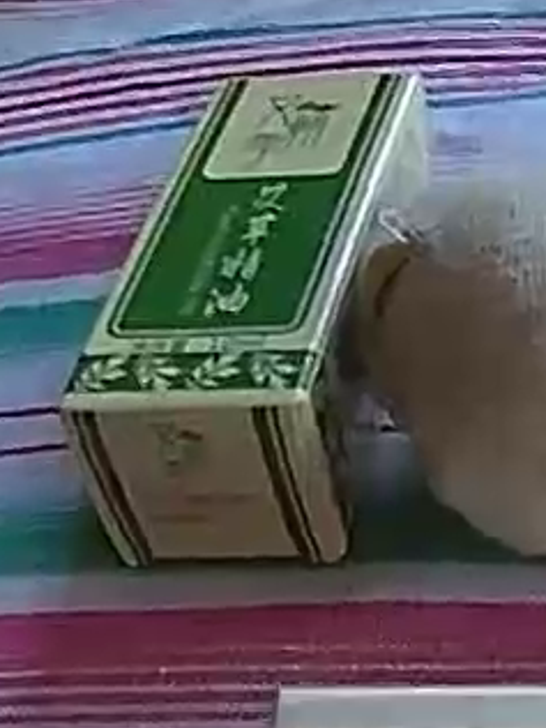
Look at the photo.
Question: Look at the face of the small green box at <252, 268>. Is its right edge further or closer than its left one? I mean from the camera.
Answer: Closer.

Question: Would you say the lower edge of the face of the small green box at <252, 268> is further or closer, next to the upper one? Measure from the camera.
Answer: Closer.

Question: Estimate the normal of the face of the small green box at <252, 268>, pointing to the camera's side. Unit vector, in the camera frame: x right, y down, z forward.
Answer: (-0.20, -0.71, -0.68)

